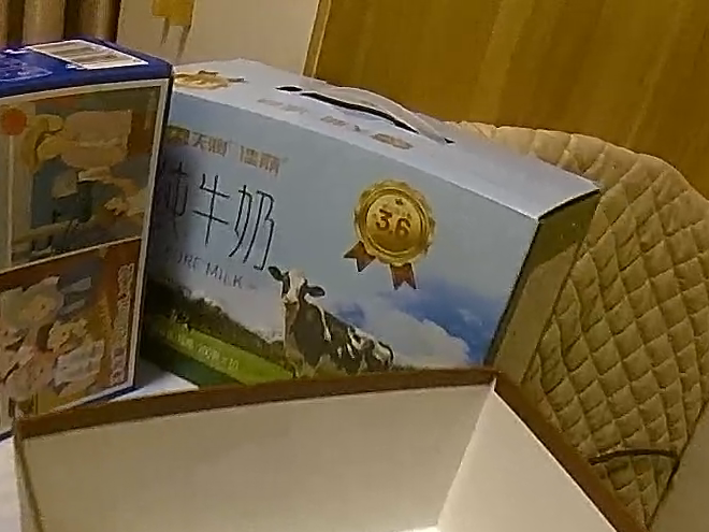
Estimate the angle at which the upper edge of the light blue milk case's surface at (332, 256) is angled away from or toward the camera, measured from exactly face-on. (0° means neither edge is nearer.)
15 deg toward the camera.

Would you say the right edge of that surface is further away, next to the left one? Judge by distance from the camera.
No.

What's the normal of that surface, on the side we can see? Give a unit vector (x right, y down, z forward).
(-0.47, 0.24, -0.85)

